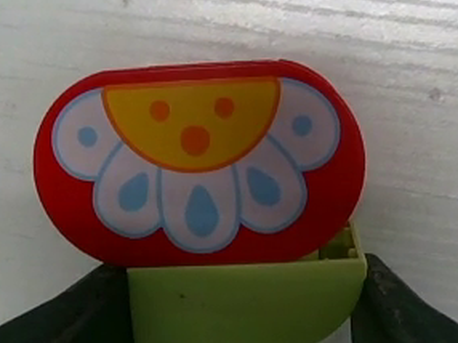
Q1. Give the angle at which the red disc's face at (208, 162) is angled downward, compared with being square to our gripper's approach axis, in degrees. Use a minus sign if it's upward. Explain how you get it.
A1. Normal (right, down, forward): [-0.09, 0.19, -0.98]
Fingers: [0.05, -0.75, 0.66]
Result: -37

